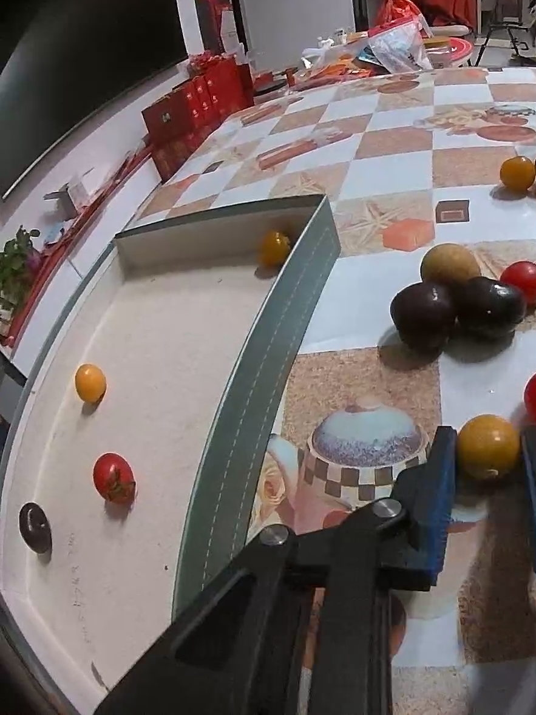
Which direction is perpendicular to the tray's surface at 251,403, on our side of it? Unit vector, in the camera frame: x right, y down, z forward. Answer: (0.86, 0.08, -0.51)
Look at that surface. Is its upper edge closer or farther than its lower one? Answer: closer
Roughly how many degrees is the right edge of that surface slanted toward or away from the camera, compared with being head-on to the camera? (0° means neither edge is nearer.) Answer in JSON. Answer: {"direction": "away", "degrees": 57}
